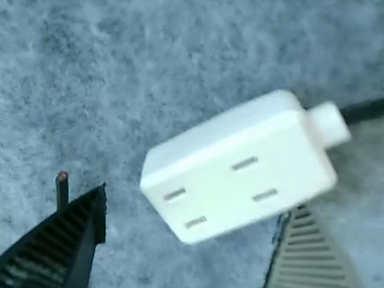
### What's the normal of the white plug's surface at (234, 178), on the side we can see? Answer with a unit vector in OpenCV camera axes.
[-0.08, 0.49, -0.87]

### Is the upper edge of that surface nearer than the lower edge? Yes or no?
yes

